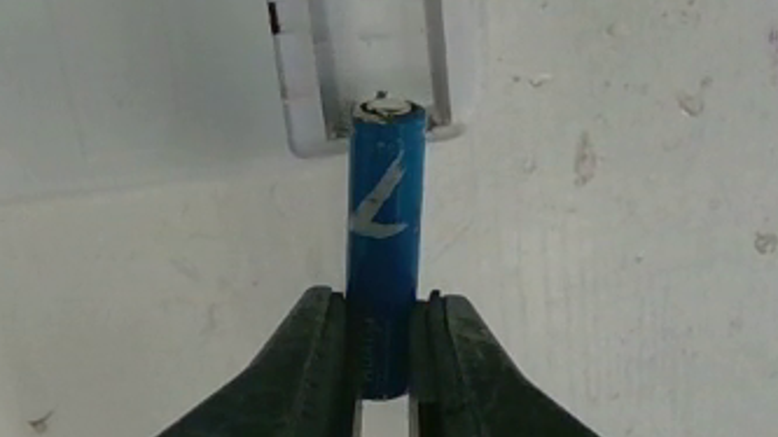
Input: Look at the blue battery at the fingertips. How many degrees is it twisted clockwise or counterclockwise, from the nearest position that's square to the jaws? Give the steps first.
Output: Ends: upper x=392, y=97; lower x=375, y=398
Axis, lower to upper (right, down, forward): (0.05, -0.95, -0.30)
Fingers: (0.01, -0.79, 0.62)
Result: 4 degrees clockwise
